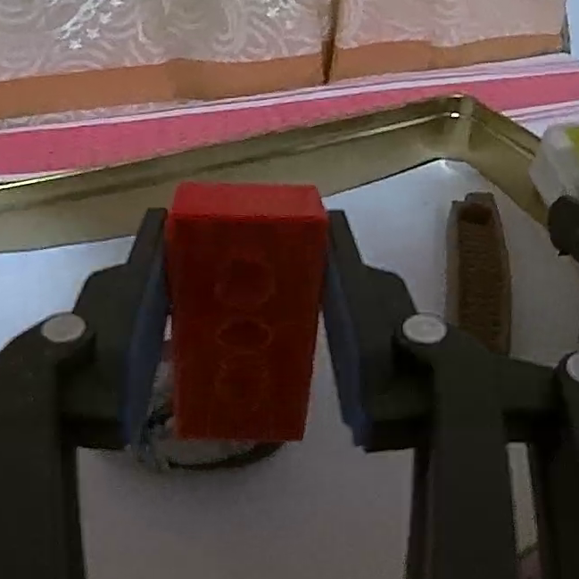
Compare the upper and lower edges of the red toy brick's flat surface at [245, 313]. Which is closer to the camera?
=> Upper
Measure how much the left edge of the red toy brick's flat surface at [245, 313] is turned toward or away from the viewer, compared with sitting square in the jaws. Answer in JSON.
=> {"direction": "away", "degrees": 3}
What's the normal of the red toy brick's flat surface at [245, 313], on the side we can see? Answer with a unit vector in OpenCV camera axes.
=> (0.04, 0.55, -0.83)
